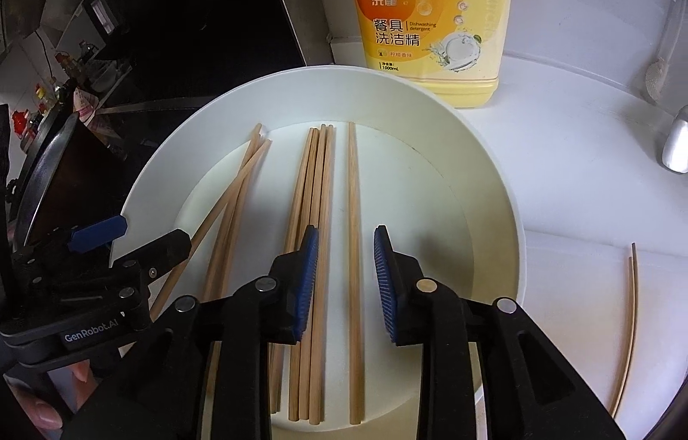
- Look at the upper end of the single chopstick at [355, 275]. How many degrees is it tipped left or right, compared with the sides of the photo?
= 1° left.
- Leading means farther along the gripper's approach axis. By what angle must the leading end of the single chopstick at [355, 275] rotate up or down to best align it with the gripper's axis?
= Turn it 42° down.
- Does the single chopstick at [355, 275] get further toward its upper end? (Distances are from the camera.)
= Yes.
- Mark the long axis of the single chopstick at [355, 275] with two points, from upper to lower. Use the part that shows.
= [352, 122] and [356, 424]
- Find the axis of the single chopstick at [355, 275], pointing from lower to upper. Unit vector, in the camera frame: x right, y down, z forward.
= (0.00, -0.92, 0.39)
